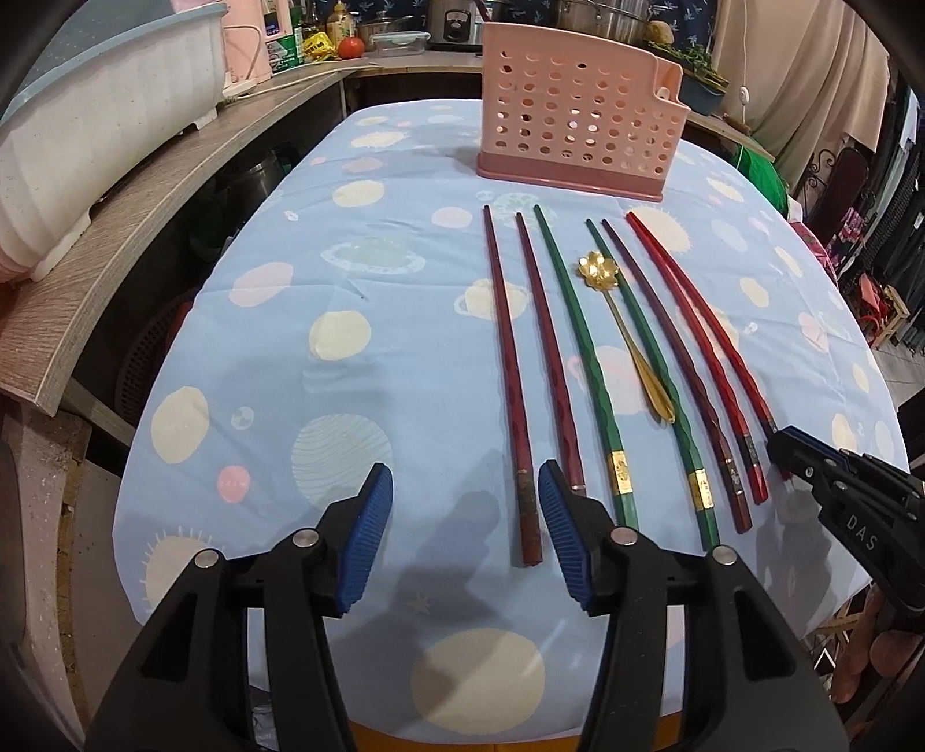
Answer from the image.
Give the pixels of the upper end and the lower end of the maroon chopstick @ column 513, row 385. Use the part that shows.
column 485, row 205 and column 532, row 566
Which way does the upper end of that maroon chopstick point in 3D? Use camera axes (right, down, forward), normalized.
x=-0.04, y=-0.85, z=0.52
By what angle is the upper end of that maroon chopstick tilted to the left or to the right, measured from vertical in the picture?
7° left
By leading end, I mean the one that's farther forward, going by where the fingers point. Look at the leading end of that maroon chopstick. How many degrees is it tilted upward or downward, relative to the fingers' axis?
43° up
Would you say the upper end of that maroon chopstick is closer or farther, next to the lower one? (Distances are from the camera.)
Farther
